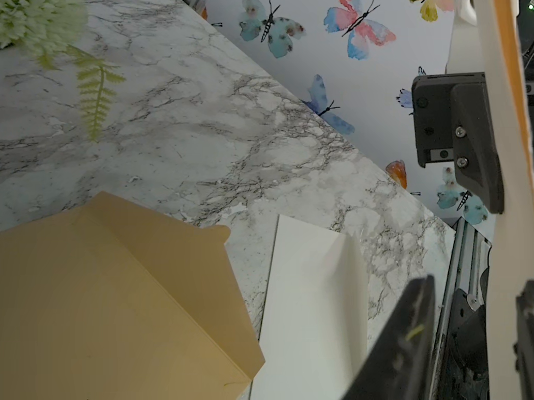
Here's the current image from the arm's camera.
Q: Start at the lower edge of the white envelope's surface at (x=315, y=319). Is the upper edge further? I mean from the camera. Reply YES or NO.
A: YES
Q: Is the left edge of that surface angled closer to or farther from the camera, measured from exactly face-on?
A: closer to the camera
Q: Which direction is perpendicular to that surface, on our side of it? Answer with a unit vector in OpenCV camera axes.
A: [0.41, -0.63, -0.66]
